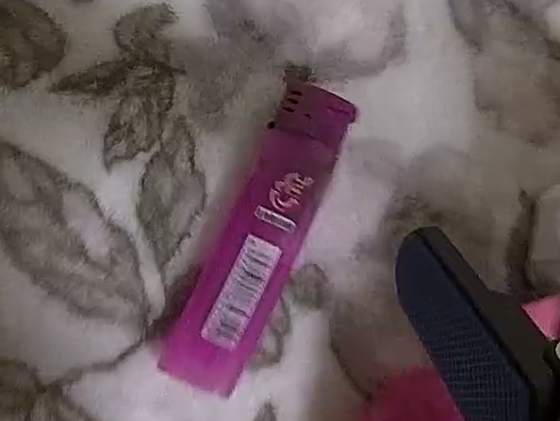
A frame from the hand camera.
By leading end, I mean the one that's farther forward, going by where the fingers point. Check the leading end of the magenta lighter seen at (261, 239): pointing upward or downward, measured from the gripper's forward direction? up
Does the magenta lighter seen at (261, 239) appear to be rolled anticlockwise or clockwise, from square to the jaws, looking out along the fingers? clockwise
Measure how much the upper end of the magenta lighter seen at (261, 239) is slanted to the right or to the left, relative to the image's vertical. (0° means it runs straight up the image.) 25° right
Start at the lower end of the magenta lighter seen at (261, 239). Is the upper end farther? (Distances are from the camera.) yes
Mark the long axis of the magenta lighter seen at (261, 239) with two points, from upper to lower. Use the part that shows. (325, 90) and (190, 384)
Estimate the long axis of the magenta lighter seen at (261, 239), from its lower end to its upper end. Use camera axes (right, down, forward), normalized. x=0.39, y=-0.90, z=0.20
